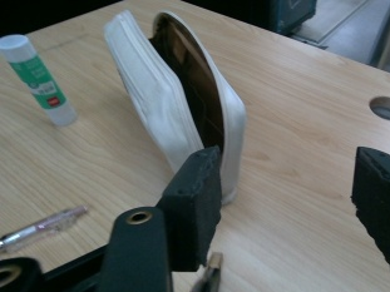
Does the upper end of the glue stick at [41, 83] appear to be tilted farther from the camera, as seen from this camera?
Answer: No
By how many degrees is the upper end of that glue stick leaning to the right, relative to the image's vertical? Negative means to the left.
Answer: -34
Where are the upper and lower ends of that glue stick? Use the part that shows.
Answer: [8, 35] and [68, 123]
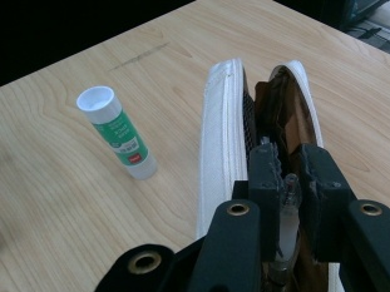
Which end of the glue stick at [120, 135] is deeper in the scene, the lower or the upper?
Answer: Lower
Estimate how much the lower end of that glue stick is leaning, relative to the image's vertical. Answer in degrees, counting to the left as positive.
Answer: -36
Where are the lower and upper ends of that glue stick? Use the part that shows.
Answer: [150, 176] and [87, 88]
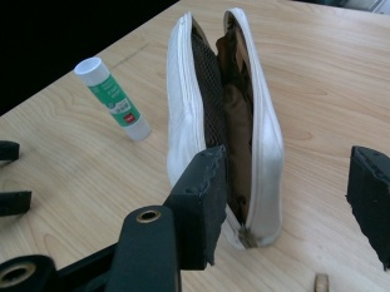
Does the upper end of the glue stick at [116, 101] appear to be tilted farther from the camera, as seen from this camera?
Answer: No
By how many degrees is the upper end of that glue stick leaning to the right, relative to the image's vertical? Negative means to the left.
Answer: -39
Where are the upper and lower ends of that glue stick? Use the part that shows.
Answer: [83, 60] and [145, 137]
